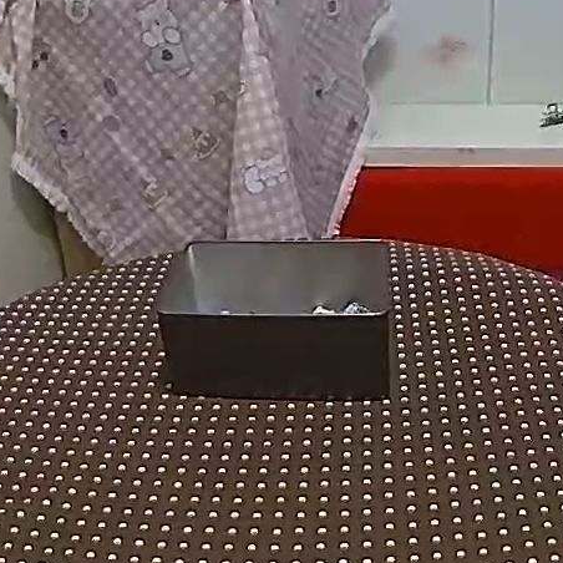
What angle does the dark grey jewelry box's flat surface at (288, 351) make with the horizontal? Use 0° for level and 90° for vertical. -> 90°
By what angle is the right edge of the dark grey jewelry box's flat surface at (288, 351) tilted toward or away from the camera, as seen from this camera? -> 8° toward
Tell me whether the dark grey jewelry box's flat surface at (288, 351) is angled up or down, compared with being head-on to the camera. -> down
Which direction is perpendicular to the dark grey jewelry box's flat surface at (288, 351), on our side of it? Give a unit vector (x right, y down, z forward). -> x=-0.12, y=0.53, z=-0.84
